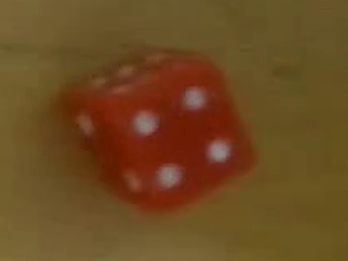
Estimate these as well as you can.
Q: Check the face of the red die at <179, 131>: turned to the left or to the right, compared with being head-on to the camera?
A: right
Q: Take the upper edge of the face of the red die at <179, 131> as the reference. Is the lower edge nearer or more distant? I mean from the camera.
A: more distant
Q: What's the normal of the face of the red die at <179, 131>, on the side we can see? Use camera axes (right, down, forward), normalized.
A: [0.29, 0.17, -0.94]
